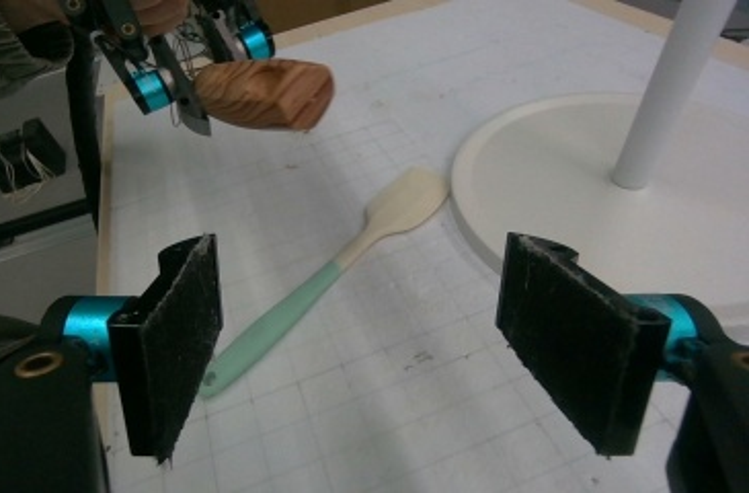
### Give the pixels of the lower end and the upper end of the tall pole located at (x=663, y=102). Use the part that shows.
(x=623, y=188) and (x=712, y=0)

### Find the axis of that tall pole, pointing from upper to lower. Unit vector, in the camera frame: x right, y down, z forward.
[0.04, 0.68, 0.73]

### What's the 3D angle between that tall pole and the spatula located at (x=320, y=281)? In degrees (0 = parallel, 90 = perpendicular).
90°

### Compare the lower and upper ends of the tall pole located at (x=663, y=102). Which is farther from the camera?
Lower

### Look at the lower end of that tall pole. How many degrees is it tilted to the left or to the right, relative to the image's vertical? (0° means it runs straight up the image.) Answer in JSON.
{"direction": "left", "degrees": 25}

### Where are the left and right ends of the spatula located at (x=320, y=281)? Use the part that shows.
(x=199, y=395) and (x=436, y=170)

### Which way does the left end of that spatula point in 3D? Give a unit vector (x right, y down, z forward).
[-0.60, 0.60, -0.53]

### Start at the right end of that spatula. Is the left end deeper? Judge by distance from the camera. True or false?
False

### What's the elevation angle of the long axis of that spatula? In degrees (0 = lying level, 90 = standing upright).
1°

